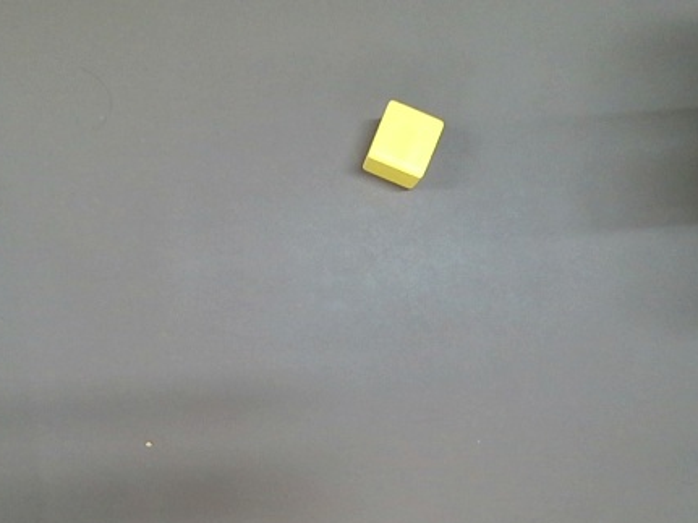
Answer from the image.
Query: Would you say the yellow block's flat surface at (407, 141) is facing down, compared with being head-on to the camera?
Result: Nope
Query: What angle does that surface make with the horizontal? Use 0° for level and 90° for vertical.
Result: 2°
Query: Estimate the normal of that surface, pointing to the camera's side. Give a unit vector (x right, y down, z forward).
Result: (0.05, -0.11, -0.99)
